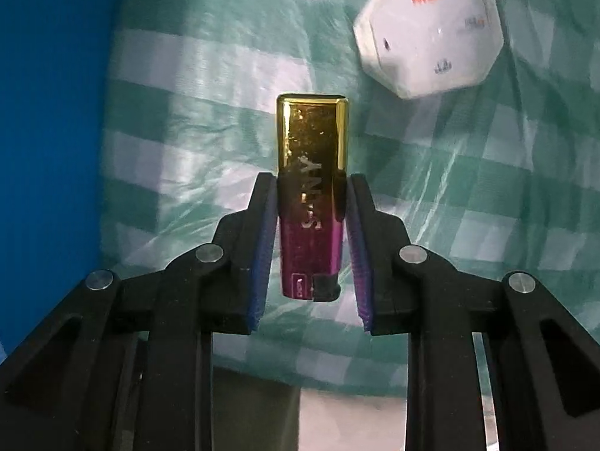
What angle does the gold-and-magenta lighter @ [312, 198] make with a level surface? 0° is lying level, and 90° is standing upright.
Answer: 1°
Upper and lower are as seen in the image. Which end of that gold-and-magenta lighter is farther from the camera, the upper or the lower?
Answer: lower
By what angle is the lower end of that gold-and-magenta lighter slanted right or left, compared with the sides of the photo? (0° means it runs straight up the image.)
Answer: 0°
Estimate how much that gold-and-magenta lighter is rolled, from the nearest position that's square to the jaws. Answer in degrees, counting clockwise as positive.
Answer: 0
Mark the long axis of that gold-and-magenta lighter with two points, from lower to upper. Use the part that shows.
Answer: [311, 301] and [313, 94]
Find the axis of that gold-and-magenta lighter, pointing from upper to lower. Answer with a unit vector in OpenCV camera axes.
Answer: (0.00, 0.90, 0.44)
